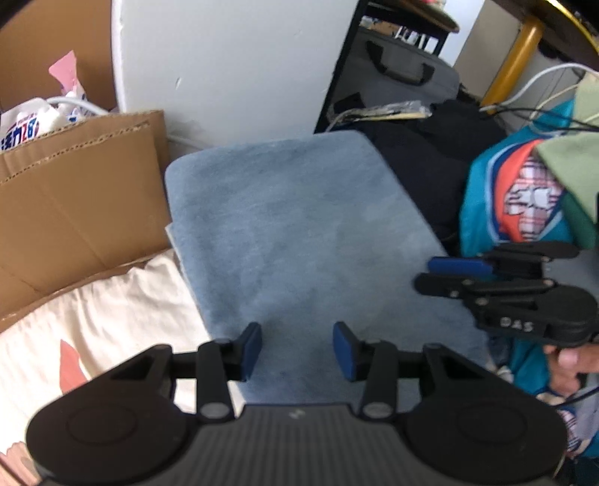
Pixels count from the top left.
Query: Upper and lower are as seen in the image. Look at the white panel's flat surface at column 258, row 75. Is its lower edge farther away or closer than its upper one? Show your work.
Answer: Normal (right, down, forward): (0.54, 0.72, -0.44)
Result: farther away
